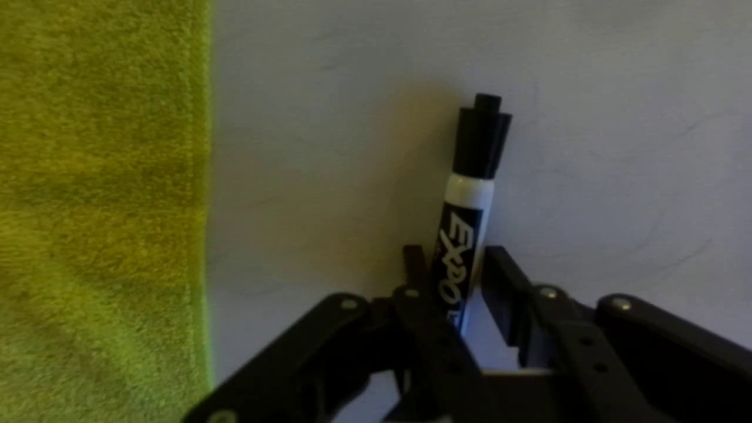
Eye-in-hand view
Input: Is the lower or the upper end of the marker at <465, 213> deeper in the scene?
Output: the lower end
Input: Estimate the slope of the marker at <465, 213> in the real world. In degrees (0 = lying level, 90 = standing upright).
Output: 1°
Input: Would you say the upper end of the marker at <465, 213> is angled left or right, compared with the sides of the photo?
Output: right
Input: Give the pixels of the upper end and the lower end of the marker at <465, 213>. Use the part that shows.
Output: <487, 94> and <443, 329>
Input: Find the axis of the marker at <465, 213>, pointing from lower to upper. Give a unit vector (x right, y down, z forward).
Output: x=0.12, y=-0.96, z=-0.26
